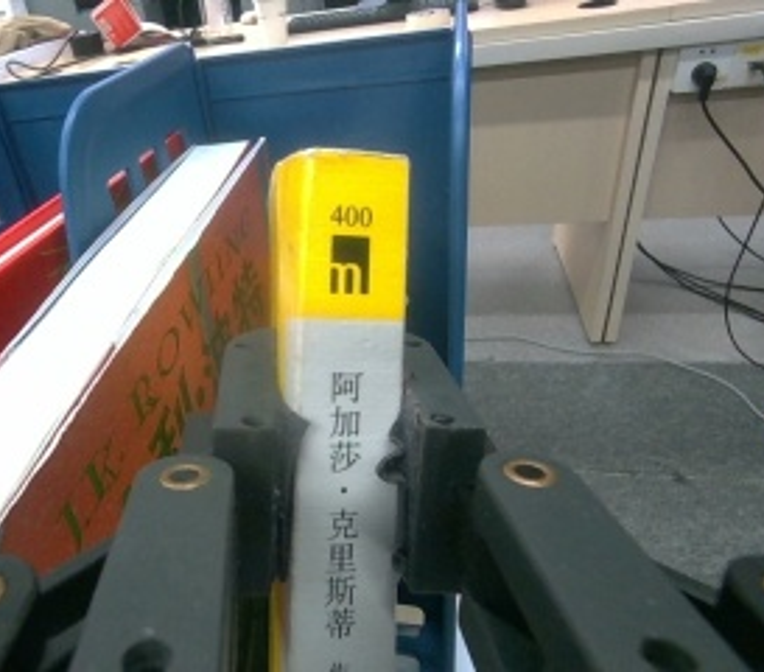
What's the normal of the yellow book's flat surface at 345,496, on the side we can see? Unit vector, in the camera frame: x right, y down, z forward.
[0.27, 0.06, -0.96]

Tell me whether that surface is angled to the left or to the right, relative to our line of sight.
Right.

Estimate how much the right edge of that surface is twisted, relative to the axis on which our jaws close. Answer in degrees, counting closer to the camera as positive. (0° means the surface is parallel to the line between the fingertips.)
-5

